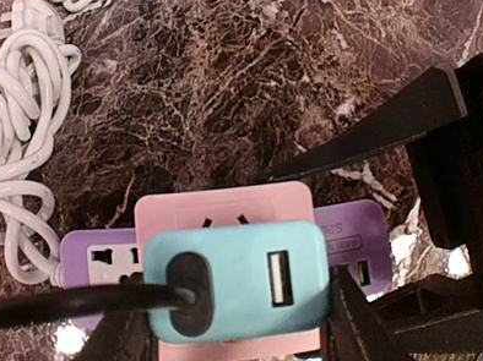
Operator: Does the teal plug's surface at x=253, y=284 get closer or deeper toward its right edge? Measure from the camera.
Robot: Deeper.
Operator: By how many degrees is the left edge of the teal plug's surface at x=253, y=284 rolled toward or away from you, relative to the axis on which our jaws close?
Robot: Toward me by 7 deg.
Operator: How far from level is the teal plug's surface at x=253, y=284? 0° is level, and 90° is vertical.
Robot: 4 deg.
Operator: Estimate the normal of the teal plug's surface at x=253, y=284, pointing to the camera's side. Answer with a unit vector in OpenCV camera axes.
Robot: (0.12, -0.16, -0.98)
